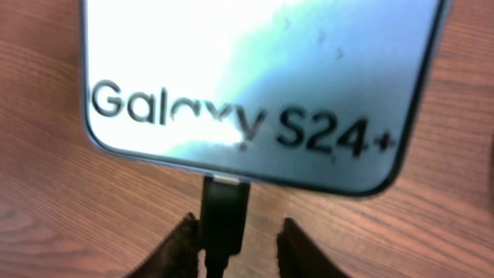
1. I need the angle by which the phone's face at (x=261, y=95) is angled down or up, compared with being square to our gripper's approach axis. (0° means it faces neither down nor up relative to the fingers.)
up by 10 deg
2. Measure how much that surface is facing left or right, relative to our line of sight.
left by 4 deg
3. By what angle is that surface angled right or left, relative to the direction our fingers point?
left by 7 deg
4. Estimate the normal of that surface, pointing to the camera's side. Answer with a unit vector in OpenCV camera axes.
[-0.13, 0.25, -0.96]
